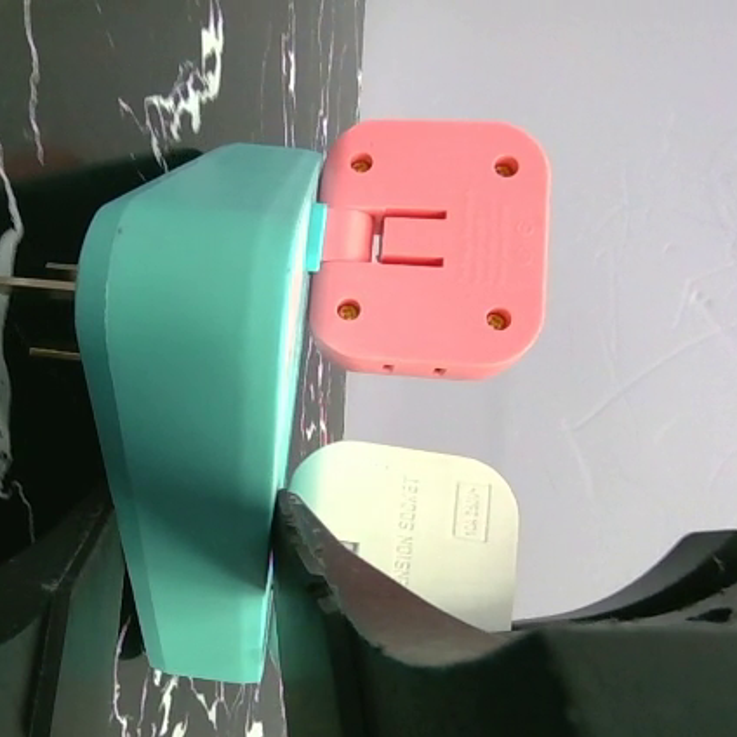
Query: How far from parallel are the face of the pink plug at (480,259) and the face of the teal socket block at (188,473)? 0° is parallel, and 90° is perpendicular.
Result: 52 degrees
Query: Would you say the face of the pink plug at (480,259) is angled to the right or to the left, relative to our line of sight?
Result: right
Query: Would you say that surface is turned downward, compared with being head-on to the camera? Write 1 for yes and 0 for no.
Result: 0
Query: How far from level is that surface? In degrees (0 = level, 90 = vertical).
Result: 78 degrees
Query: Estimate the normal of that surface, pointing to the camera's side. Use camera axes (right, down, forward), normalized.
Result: [0.08, -0.22, -0.97]
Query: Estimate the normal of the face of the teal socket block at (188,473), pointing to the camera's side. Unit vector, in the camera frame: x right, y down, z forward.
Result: [0.03, 0.63, -0.77]
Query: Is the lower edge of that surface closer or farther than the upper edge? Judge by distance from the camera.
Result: farther
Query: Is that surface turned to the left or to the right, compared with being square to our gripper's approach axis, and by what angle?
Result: 8 degrees left
